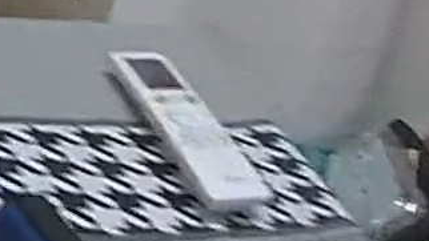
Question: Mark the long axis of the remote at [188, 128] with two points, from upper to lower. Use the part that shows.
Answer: [122, 44] and [251, 214]

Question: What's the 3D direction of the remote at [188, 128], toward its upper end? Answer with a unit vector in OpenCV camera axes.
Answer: (-0.47, -0.52, 0.71)

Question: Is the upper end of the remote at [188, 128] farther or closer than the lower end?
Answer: Farther

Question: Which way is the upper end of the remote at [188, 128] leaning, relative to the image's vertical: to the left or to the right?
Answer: Left

